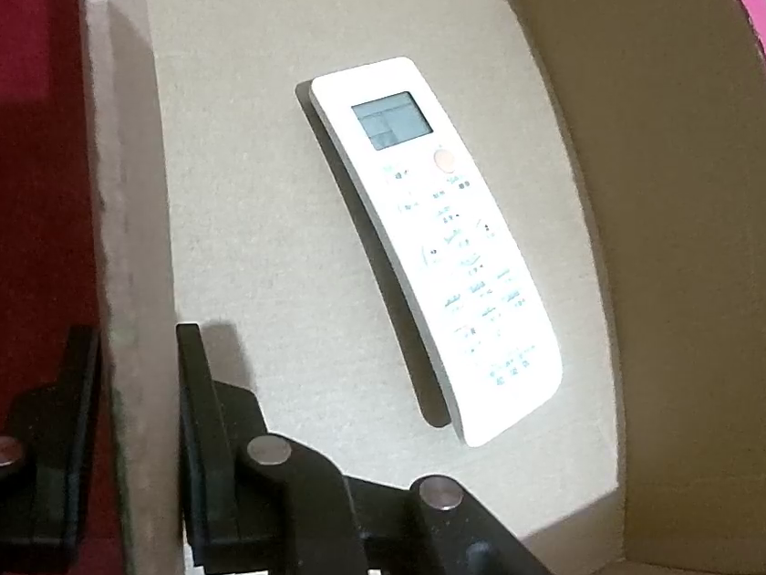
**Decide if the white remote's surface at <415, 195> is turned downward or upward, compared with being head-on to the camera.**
Upward

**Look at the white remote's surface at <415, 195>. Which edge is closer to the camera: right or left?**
The left edge

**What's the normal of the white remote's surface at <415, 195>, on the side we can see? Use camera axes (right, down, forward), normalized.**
x=0.38, y=-0.27, z=-0.89

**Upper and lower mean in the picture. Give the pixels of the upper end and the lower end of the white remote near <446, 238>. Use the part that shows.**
<355, 55> and <514, 430>

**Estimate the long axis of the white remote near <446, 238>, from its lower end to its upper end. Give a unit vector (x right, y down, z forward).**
x=-0.38, y=-0.92, z=0.11

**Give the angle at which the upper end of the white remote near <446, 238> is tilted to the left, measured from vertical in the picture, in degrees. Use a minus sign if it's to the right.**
23

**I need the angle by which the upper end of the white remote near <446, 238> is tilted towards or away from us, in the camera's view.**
9 degrees away from us

